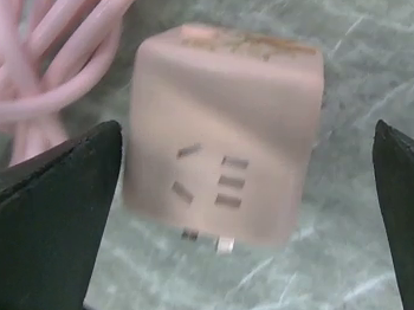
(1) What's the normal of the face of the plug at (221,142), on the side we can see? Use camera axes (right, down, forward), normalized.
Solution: x=-0.21, y=0.35, z=-0.91
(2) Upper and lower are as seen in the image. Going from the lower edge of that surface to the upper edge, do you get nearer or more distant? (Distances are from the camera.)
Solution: Nearer
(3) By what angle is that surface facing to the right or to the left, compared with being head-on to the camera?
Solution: To the left by 11°
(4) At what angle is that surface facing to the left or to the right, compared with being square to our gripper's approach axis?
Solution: To the left by 7°
